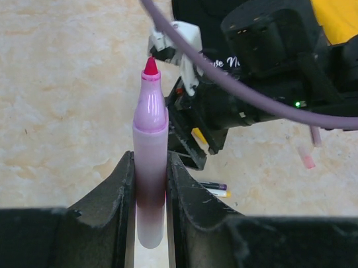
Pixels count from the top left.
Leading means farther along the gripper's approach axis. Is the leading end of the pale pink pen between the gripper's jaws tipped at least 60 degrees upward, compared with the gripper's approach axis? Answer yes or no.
Yes

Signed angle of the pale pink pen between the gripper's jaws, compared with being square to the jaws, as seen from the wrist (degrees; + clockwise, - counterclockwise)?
1

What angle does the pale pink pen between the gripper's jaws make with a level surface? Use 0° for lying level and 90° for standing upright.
57 degrees

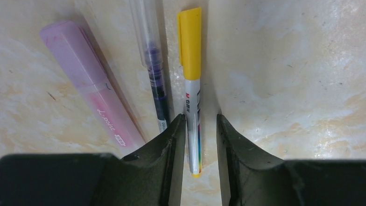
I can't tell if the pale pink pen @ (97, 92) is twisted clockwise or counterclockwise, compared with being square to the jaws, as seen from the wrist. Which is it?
CCW

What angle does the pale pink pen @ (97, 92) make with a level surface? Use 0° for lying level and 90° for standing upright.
2 degrees

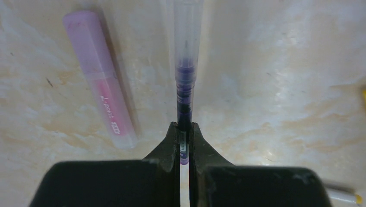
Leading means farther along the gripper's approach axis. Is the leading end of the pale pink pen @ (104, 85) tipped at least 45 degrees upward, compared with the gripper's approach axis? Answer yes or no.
Yes

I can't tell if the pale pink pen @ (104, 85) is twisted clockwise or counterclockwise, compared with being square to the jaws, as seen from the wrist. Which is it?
CCW

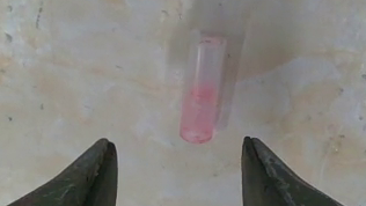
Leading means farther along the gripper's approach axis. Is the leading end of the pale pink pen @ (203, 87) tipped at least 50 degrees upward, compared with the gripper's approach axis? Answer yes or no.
Yes

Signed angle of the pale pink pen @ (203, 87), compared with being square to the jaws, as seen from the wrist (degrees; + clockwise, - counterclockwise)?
6

